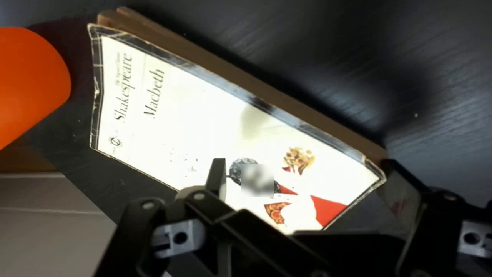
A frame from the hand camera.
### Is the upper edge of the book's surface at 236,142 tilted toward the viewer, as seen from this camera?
Yes

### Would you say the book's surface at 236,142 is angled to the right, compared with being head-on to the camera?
No

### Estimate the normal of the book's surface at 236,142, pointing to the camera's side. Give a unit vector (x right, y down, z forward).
[-0.26, 0.56, -0.79]

